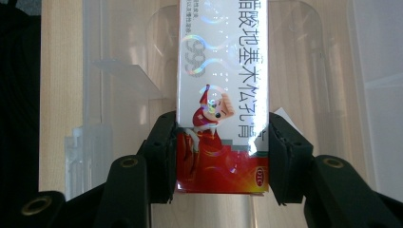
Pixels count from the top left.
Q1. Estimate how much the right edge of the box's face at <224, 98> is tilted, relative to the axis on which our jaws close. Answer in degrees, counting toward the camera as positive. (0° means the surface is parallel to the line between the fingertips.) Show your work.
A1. Normal (right, down, forward): (-0.05, -0.05, -1.00)
Line between the fingertips: (1.00, 0.01, 0.01)
Result: 4

